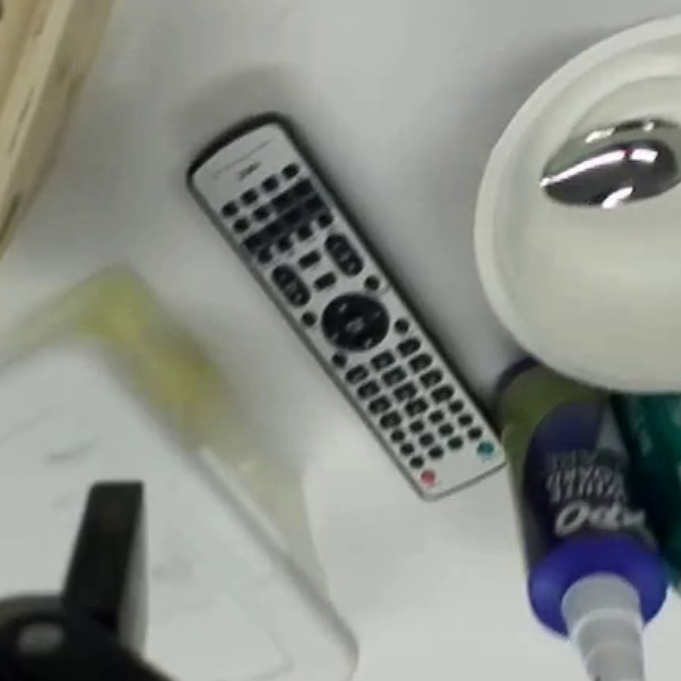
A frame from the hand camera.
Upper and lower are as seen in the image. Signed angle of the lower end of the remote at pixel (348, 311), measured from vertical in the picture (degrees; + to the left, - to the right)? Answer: -35
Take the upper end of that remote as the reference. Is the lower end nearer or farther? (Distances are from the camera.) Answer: farther
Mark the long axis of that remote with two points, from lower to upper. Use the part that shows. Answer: (472, 486) and (223, 134)
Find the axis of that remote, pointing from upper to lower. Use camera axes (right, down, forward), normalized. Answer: (0.53, 0.75, 0.40)
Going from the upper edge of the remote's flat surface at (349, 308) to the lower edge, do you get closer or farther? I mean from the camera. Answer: farther
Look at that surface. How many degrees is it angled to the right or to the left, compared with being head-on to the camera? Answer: 0 degrees
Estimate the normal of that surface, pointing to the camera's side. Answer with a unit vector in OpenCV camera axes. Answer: (-0.01, 0.48, -0.88)
